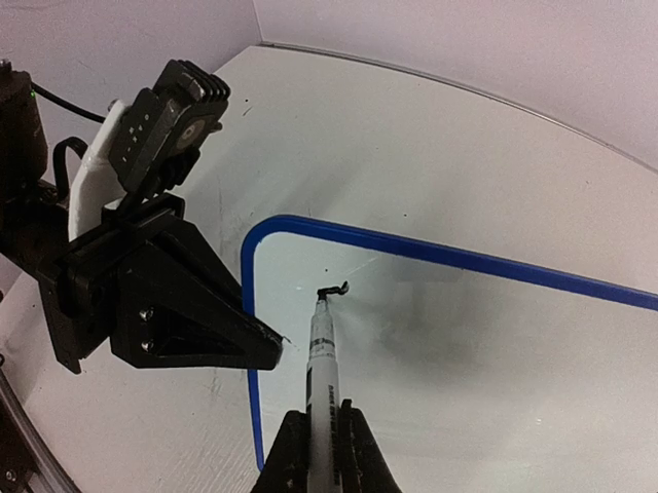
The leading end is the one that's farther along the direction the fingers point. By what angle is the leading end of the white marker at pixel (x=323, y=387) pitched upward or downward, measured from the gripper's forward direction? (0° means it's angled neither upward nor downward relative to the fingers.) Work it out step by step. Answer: Ends: upper (x=321, y=282); lower (x=325, y=492)
Axis, lower to upper (right, down, forward): (-0.03, -0.38, 0.92)
Fingers: (-0.02, -0.44, 0.90)
Result: down by 4 degrees
